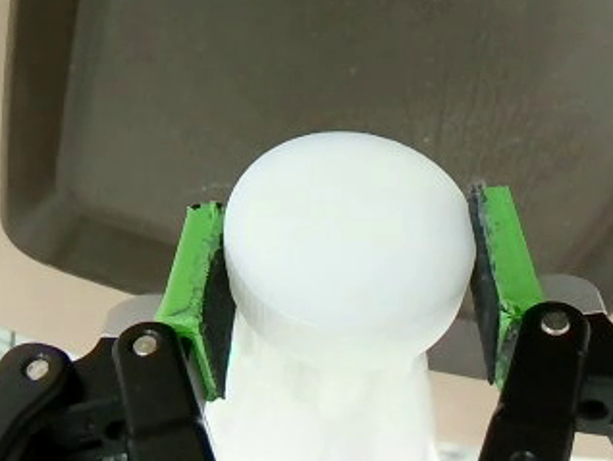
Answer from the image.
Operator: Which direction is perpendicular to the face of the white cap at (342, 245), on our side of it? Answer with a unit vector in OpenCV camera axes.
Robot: (0.02, -0.52, -0.85)
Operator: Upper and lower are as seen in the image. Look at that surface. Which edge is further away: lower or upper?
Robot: The upper edge.
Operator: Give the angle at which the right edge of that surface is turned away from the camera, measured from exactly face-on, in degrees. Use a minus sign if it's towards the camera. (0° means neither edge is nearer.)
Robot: 4
